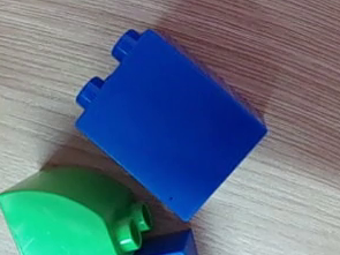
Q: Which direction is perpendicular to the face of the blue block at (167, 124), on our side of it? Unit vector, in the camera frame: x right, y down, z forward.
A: (-0.15, 0.13, -0.98)
